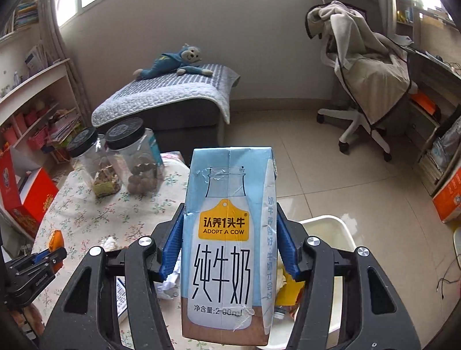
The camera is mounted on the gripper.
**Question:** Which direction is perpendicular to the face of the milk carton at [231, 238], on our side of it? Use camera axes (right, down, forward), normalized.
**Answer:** [-0.11, -0.43, -0.90]

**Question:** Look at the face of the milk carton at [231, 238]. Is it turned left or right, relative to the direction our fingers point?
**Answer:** left

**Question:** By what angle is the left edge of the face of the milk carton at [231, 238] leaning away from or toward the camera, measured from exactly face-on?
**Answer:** away by 6°

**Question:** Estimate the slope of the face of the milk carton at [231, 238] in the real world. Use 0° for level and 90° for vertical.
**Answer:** 18°

